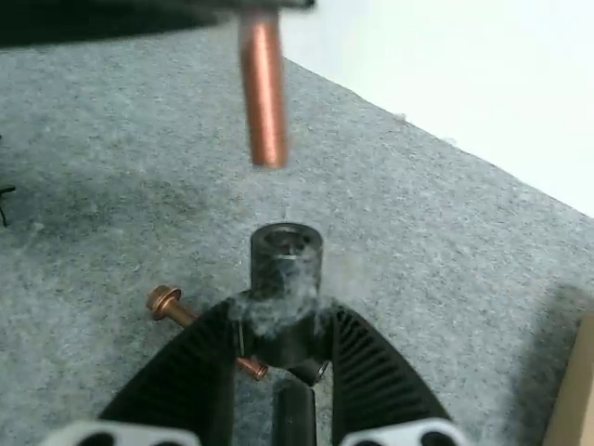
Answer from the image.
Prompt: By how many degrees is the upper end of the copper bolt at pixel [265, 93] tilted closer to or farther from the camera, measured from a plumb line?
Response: 28 deg farther

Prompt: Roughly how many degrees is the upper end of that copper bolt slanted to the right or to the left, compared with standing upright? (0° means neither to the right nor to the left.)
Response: 13 deg left

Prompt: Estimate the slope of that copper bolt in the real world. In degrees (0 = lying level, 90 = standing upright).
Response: 60 deg

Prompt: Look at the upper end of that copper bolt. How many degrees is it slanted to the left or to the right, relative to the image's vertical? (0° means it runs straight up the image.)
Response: 4 deg left

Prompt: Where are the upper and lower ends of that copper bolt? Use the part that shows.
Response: [260, 9] and [269, 168]

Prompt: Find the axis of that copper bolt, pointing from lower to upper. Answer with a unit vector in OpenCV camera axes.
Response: (-0.05, -0.97, -0.22)

